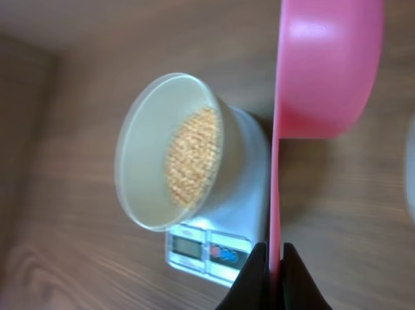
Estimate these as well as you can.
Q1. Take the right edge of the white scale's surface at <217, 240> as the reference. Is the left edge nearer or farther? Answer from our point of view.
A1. farther

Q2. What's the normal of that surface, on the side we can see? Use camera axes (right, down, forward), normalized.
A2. [-0.72, -0.07, -0.69]

